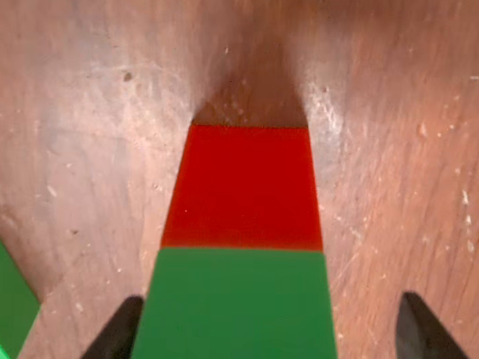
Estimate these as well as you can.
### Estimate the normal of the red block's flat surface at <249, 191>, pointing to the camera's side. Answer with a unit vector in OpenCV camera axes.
[0.01, -0.79, -0.62]

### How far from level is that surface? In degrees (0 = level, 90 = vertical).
88°.

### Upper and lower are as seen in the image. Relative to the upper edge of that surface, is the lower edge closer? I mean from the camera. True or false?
True.

